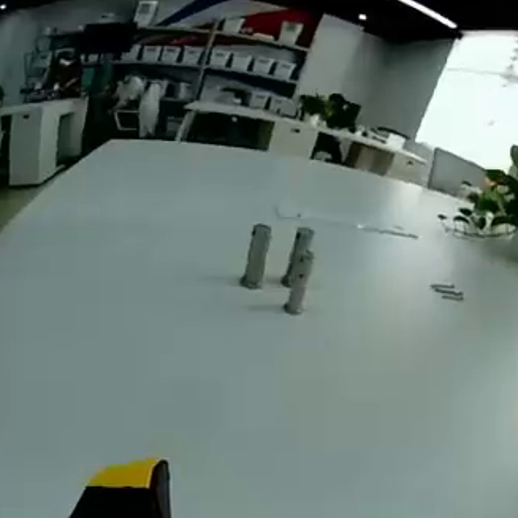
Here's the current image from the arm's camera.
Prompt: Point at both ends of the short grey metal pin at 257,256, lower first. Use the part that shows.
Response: 251,288 and 263,224

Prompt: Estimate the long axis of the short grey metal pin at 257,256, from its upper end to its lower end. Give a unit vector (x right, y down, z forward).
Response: (-0.15, 0.89, 0.43)

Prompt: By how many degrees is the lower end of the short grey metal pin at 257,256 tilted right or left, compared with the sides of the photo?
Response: left by 10 degrees

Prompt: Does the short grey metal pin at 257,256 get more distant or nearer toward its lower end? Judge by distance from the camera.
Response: more distant

